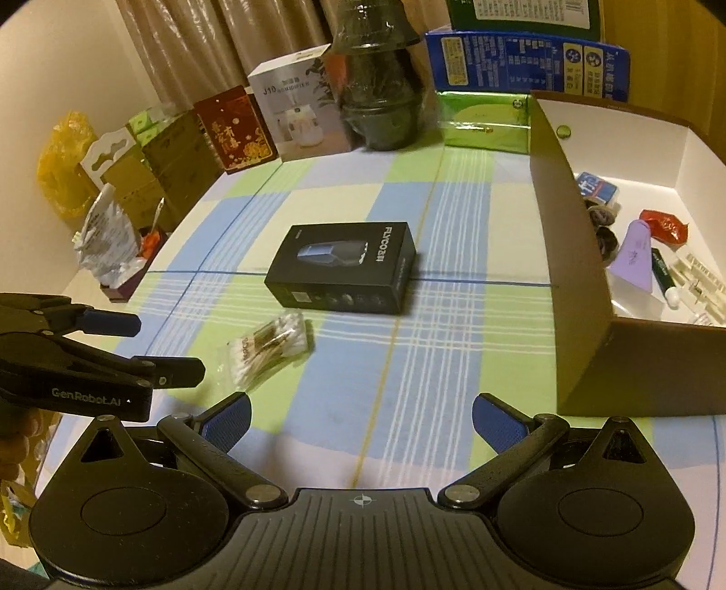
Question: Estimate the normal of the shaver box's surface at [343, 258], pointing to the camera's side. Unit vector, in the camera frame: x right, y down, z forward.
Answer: [-0.24, -0.57, -0.78]

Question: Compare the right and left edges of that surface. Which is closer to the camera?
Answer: Right

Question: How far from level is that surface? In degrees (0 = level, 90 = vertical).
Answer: 5 deg

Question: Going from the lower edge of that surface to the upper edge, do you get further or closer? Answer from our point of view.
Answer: Further

